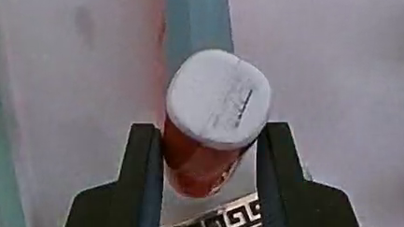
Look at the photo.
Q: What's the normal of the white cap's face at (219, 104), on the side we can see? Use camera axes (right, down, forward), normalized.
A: (0.07, -0.27, -0.96)
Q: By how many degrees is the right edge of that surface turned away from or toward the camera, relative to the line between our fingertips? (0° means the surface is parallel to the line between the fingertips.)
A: away by 3 degrees
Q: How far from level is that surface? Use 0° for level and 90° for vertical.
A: 5 degrees
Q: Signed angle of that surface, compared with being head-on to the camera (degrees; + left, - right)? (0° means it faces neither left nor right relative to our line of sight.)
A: -6
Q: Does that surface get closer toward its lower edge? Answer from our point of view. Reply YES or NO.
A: YES
